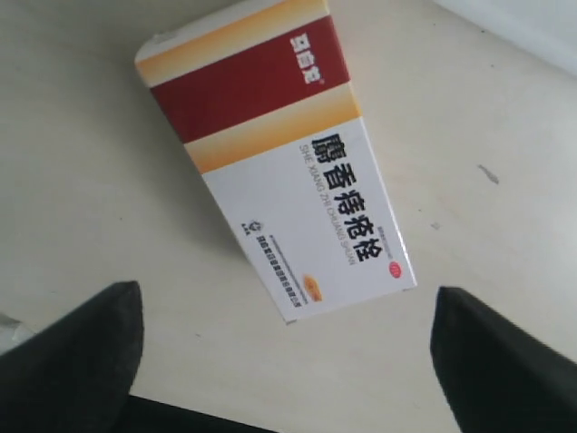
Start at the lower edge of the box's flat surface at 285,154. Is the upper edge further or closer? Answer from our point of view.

closer

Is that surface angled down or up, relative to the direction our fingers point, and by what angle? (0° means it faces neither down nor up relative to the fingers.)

down by 12°

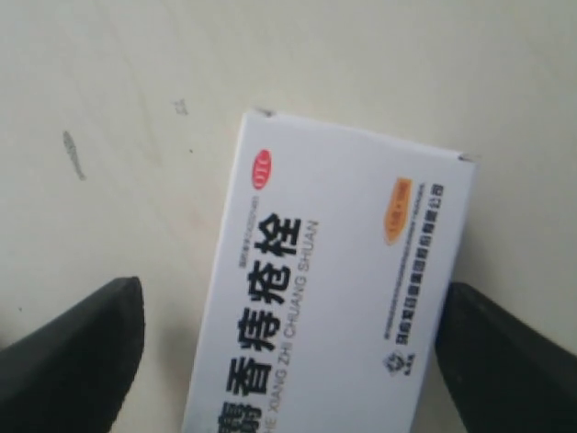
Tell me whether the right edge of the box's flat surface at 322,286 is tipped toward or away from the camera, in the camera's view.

away from the camera

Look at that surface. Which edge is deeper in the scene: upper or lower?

the lower edge

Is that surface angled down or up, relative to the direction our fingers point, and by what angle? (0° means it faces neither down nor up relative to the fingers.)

up by 13°

